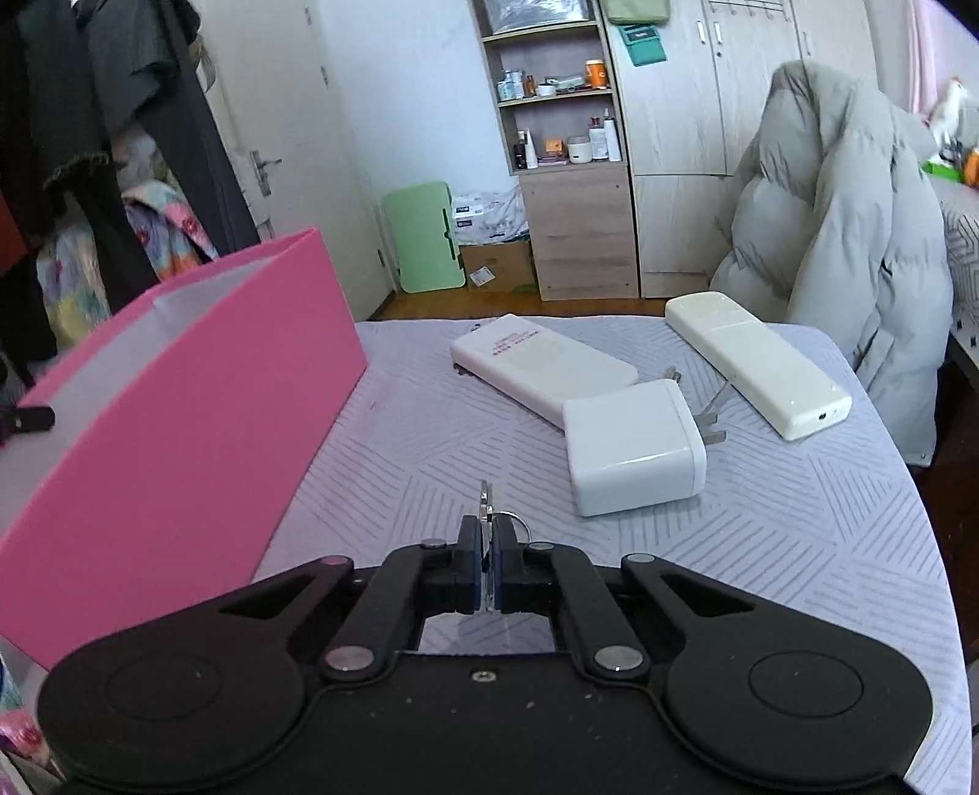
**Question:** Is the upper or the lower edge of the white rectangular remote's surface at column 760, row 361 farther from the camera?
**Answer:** upper

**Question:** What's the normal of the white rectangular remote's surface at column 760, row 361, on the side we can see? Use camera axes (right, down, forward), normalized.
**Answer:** x=-0.21, y=-0.79, z=-0.58

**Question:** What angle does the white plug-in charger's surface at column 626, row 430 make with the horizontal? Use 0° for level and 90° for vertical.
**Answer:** 8°

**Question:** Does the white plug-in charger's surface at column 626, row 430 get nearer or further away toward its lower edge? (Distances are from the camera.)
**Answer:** nearer

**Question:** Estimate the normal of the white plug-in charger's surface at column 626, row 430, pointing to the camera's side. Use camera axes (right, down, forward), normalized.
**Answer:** x=-0.27, y=-0.71, z=-0.65

